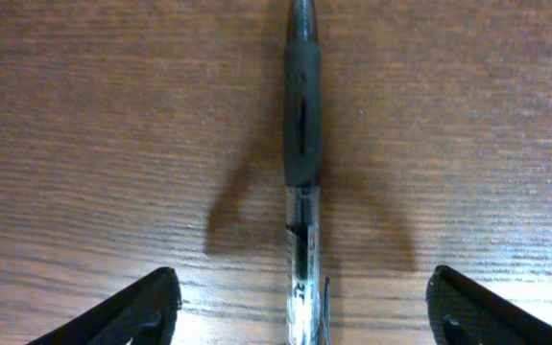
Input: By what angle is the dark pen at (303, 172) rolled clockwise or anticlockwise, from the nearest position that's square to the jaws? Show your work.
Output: Ends: upper (302, 0); lower (303, 344)
Axis, lower to upper (right, down, forward): (-0.01, -1.00, -0.09)
Fingers: (0.10, -0.44, 0.89)
Result: Anticlockwise by 1 deg.
